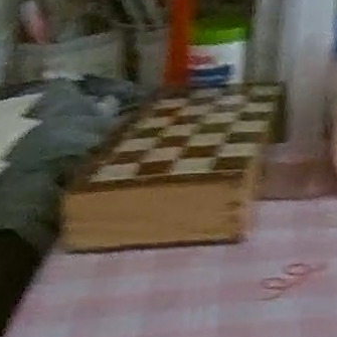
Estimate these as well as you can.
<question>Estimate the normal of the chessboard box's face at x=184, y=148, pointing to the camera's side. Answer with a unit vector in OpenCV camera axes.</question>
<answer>(-0.08, -0.94, -0.33)</answer>
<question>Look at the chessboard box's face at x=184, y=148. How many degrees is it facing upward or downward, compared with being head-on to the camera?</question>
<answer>72 degrees upward</answer>
